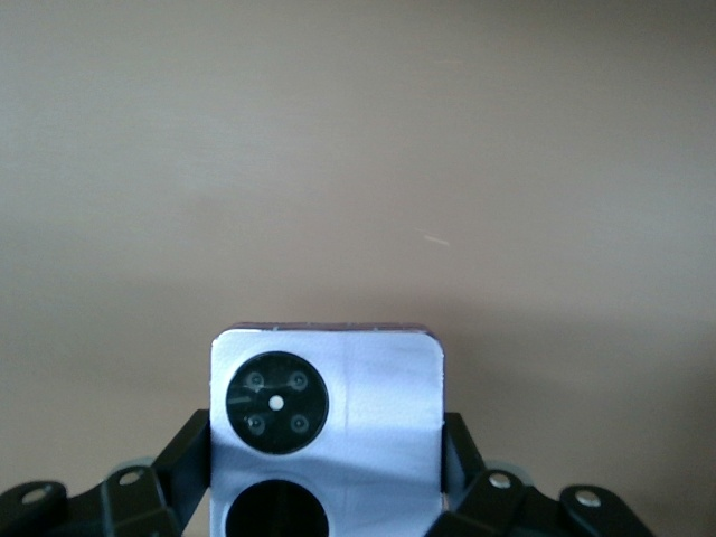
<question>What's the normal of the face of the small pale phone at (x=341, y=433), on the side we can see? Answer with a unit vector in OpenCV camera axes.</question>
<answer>x=0.08, y=-0.08, z=-0.99</answer>
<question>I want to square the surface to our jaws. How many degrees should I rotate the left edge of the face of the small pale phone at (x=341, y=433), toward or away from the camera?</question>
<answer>turn it 5 degrees away from the camera</answer>
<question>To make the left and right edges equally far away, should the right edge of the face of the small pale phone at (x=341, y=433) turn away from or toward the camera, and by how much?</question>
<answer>turn it 3 degrees toward the camera</answer>
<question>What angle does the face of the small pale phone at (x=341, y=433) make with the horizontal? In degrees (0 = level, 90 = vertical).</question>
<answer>12 degrees</answer>
